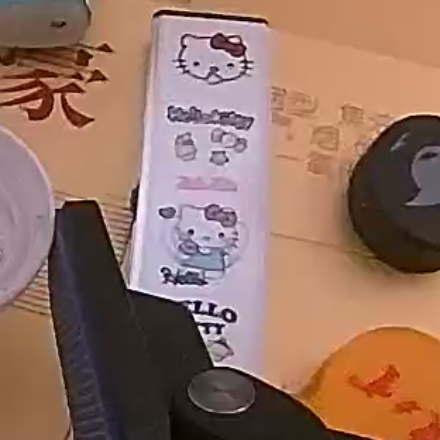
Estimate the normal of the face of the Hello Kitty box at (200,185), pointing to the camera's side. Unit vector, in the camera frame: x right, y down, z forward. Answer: x=0.16, y=-0.38, z=-0.91
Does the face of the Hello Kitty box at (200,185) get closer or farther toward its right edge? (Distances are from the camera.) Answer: Farther
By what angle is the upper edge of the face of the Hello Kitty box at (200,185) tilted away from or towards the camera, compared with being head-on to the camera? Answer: Away by 25 degrees
